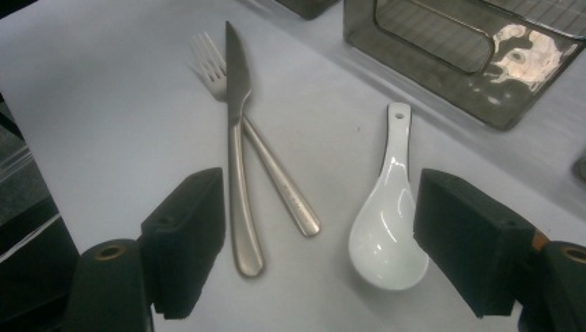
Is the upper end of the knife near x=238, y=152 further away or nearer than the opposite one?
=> Further away
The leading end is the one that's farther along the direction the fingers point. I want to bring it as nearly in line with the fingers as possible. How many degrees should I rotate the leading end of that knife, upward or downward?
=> Turn it downward by 45°
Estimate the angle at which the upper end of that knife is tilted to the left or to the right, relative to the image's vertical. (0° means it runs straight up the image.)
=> To the left by 2°
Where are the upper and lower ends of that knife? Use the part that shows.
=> x=234, y=22 and x=241, y=277
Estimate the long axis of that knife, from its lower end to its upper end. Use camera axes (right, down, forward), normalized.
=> [-0.11, -0.89, 0.45]
